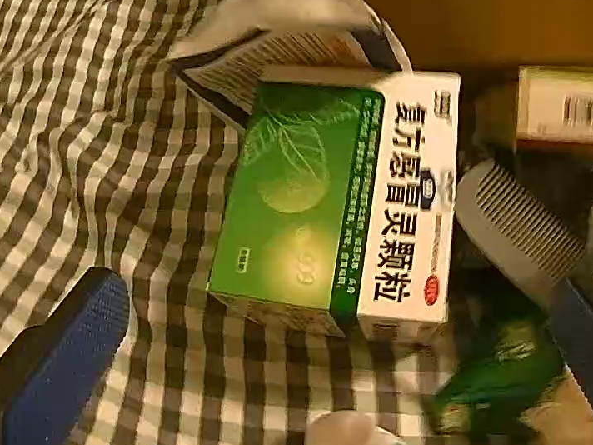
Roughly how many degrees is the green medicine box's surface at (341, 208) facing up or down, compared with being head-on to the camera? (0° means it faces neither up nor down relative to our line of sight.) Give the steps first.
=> Normal (right, down, forward): (-0.17, -0.28, -0.95)
Result: 18 deg up
